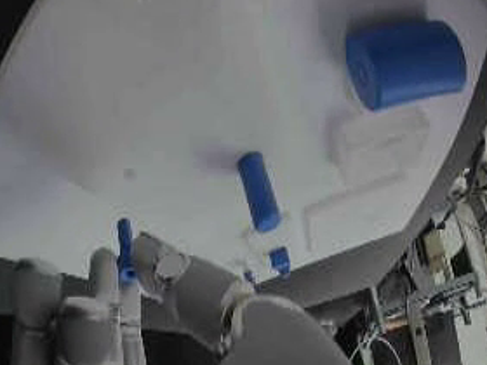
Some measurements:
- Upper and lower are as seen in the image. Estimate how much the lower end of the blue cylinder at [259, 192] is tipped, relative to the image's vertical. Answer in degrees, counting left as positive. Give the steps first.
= Ends: lower [270, 230]; upper [247, 154]
Result: -17
